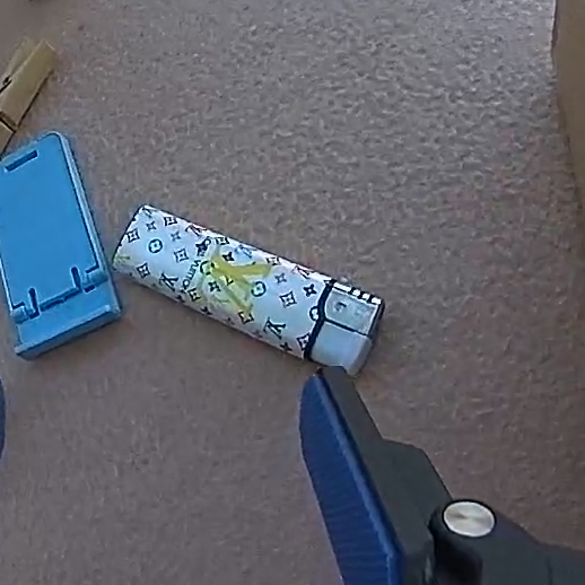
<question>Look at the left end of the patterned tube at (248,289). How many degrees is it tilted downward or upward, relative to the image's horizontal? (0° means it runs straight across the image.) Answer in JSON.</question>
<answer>{"direction": "up", "degrees": 24}</answer>
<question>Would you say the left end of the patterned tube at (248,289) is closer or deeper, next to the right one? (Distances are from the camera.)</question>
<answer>deeper</answer>
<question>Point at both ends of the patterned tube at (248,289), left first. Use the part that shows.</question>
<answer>(122,234) and (373,343)</answer>
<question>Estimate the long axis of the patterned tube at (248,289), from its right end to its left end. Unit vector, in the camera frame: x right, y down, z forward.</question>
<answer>x=-0.88, y=-0.37, z=0.30</answer>
